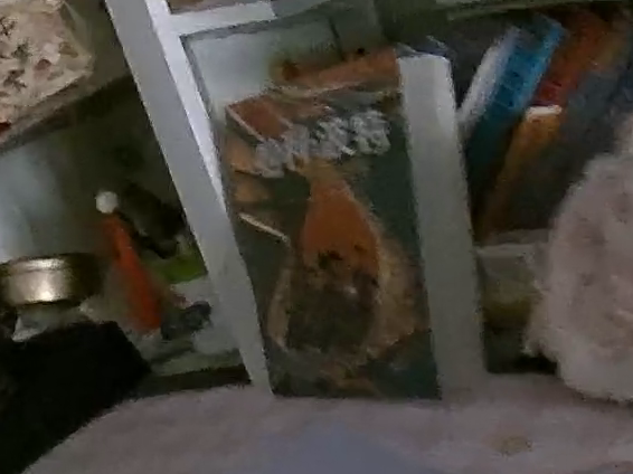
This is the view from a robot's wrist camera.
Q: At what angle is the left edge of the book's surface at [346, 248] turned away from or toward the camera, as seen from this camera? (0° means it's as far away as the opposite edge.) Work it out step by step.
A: Normal (right, down, forward): x=-0.72, y=0.11, z=-0.69
Result: 45° away from the camera
